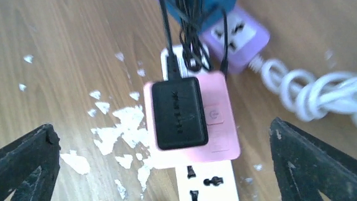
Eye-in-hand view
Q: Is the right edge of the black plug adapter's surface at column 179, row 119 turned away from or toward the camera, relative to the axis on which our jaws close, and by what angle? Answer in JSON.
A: {"direction": "toward", "degrees": 7}
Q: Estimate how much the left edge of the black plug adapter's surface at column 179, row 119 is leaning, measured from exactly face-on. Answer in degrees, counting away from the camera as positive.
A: 4
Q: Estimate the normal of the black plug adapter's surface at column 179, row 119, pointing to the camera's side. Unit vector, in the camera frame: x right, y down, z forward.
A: (-0.07, -0.15, -0.99)
